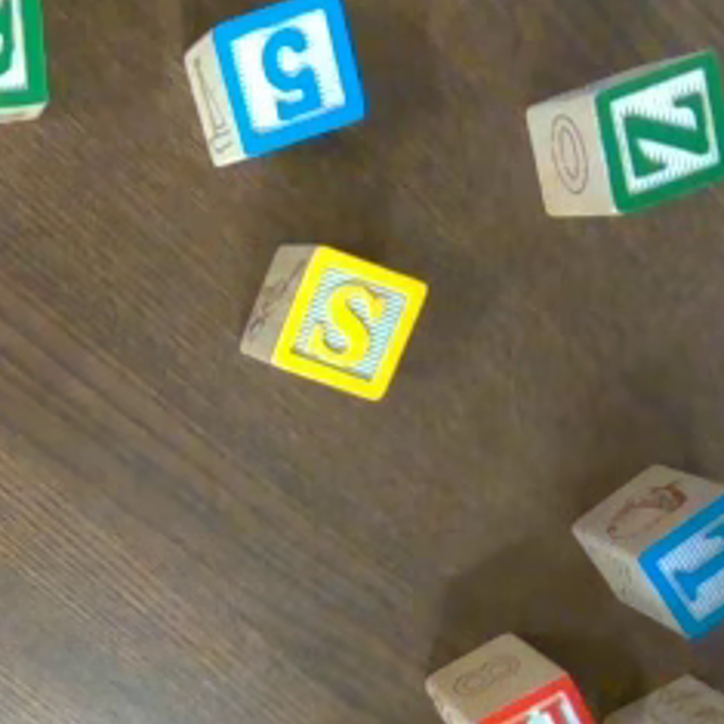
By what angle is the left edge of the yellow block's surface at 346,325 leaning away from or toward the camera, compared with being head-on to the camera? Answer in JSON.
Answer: {"direction": "toward", "degrees": 19}
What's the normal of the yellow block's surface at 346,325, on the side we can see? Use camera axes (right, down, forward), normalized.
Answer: (0.34, 0.13, -0.93)
